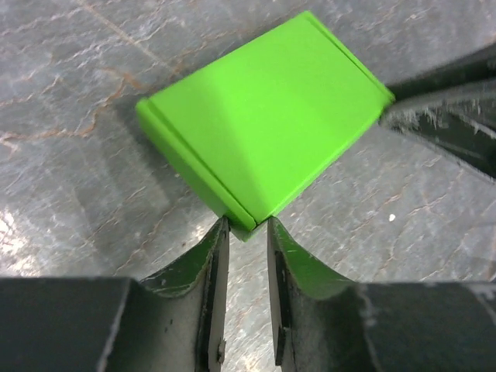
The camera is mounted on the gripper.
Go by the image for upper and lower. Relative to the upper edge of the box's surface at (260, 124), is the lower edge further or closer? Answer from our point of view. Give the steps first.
Normal (right, down, forward): [0.24, -0.30, -0.92]
Result: closer
